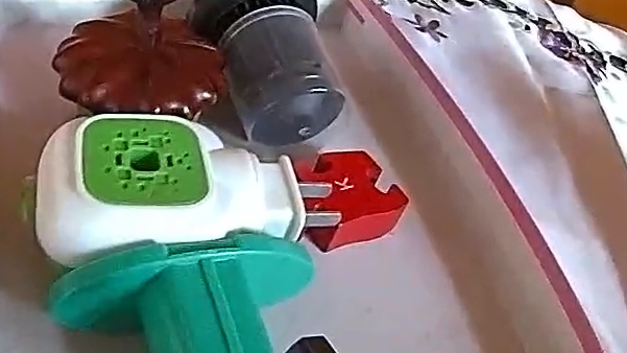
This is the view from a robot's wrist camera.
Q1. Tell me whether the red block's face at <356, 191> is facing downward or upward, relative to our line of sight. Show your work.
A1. Normal (right, down, forward): [0.33, -0.68, -0.65]
Result: Upward

